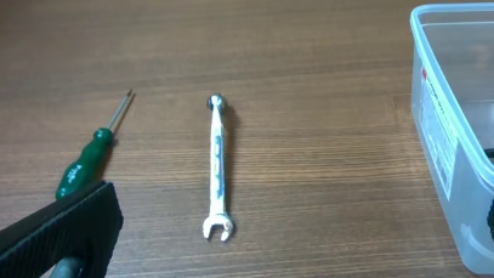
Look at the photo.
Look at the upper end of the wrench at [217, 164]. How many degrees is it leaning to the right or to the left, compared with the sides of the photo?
0°.
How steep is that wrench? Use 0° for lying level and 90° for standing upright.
10°.
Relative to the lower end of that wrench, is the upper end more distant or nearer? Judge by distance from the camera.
More distant.
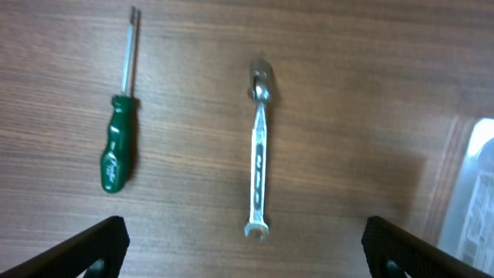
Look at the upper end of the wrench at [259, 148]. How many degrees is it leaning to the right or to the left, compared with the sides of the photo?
To the right by 2°.
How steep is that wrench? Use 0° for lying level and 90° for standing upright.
8°.
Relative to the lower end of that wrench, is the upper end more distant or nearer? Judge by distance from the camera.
Nearer.
